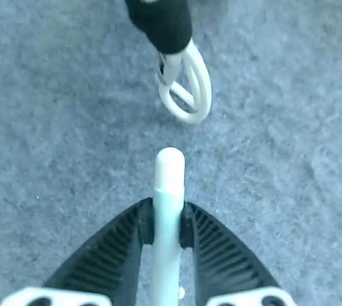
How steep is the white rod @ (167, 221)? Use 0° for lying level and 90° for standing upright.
23 deg.

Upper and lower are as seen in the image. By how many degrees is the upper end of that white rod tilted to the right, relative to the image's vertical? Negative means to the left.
2

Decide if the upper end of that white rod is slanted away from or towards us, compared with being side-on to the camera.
Towards.

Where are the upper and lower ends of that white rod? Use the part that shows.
(170, 147) and (165, 305)

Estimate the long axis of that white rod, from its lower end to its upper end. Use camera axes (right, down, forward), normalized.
x=0.03, y=-0.96, z=-0.26

